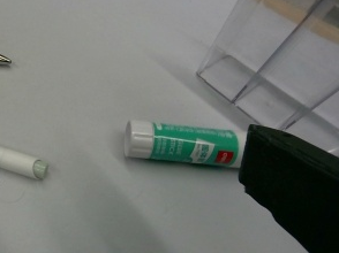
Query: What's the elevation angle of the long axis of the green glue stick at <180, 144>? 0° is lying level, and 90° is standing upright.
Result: 0°
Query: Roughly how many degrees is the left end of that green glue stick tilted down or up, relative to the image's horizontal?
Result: 7° up
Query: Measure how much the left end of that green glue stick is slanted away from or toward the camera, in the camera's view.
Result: 23° toward
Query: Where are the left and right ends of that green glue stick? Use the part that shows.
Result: <125, 138> and <244, 151>
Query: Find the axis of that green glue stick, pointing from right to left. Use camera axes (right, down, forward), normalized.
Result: [-0.94, -0.11, -0.33]
